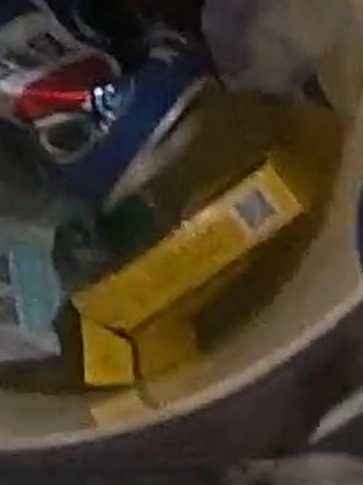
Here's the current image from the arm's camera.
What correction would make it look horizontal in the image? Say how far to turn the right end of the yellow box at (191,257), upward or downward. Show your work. Ends: right (292,185); left (87,326)
Result: turn it down by 35°
